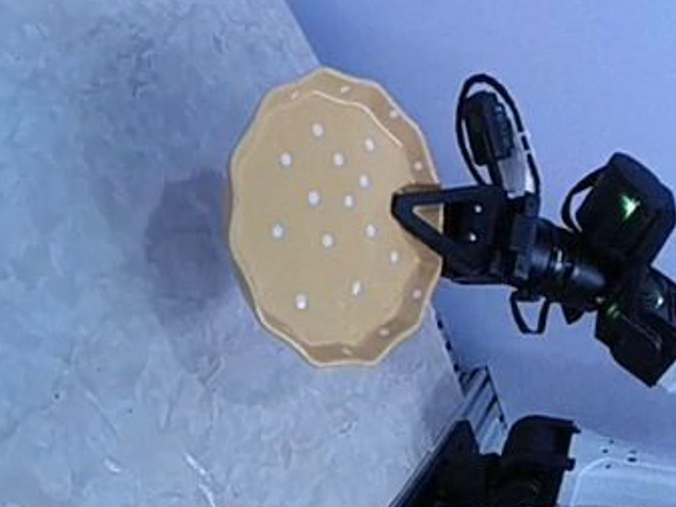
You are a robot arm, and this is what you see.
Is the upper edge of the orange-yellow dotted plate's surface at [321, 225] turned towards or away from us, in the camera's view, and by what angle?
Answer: Away from us by 2°
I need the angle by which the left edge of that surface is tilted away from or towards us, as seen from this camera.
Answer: Towards us by 43°
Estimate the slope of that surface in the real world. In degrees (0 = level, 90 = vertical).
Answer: 22°
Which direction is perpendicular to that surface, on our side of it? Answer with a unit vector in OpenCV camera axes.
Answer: (0.70, 0.00, -0.71)
